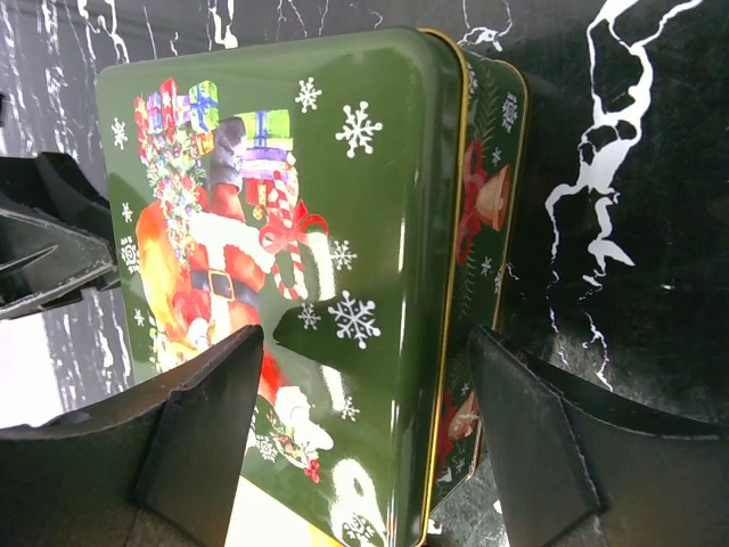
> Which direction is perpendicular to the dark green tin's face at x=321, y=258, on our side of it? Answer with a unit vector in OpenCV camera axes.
x=-0.58, y=0.21, z=-0.79
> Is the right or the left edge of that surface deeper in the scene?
The left edge.
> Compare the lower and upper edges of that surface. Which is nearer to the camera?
The upper edge.
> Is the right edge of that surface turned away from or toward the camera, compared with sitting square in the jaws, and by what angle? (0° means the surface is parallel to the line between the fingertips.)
35 deg toward the camera.
